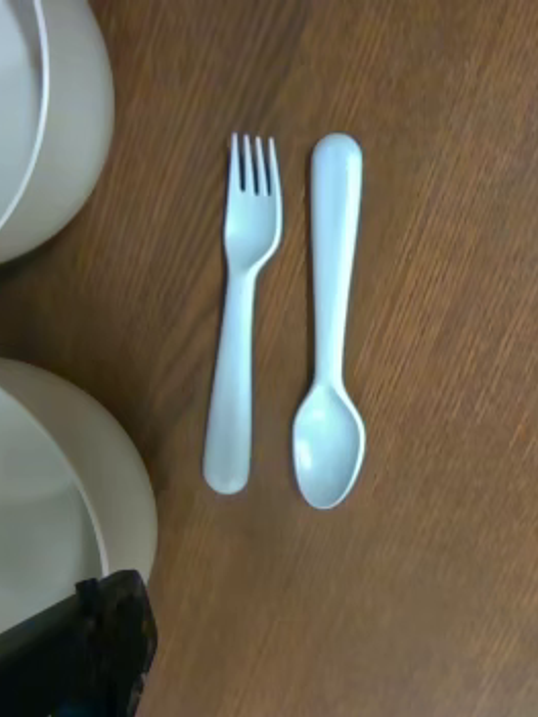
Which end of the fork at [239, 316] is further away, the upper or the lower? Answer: The lower end.
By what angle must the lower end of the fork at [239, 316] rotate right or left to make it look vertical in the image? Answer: Turn it right by 6 deg.
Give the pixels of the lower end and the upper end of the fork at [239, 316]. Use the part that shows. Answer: [220, 493] and [260, 138]
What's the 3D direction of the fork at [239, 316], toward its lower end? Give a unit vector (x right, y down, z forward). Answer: x=-0.11, y=0.97, z=0.19
